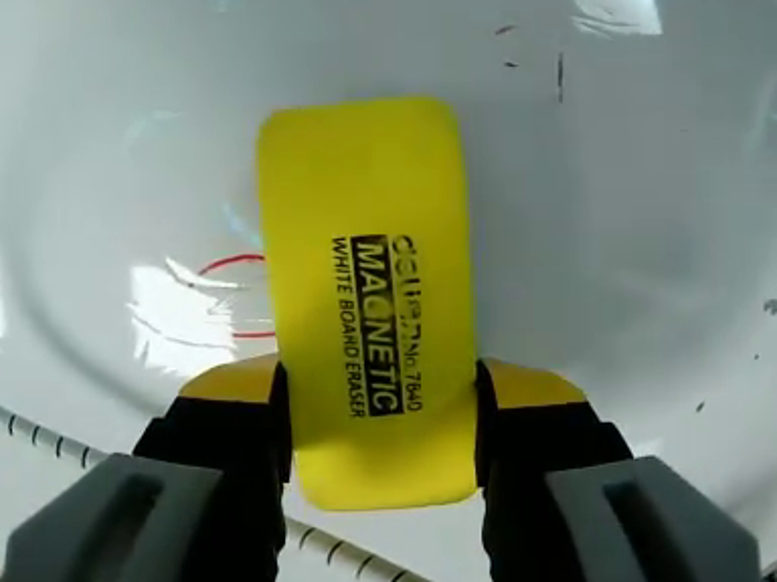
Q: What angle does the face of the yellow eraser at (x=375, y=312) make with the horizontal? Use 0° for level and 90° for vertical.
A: 3 degrees
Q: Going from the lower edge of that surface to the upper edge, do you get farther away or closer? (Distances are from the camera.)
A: closer
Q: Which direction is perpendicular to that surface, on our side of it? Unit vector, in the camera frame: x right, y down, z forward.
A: x=0.03, y=0.13, z=-0.99
